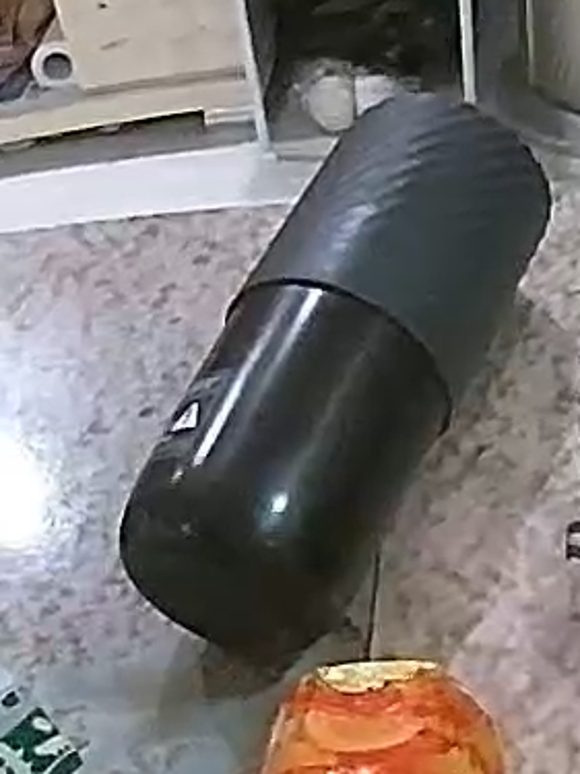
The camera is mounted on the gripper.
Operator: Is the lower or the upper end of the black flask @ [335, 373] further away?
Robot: Upper.
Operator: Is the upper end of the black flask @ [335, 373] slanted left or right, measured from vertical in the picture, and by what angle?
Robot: 28 degrees right.
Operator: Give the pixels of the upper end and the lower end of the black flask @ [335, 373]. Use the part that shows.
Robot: [486, 110] and [197, 644]
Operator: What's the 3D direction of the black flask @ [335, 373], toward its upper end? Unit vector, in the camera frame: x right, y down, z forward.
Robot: x=0.42, y=-0.76, z=0.49
